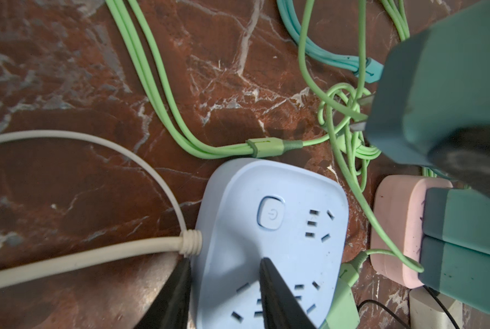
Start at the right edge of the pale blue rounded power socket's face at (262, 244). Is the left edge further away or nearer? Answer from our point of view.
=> Nearer.
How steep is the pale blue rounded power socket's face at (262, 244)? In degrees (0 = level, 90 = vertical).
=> 2°.
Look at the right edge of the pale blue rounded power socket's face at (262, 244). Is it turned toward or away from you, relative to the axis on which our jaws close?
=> Away.
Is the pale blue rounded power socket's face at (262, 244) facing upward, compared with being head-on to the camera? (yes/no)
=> No.
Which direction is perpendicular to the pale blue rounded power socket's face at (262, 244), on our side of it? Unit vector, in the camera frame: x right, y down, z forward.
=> x=0.47, y=0.07, z=-0.88
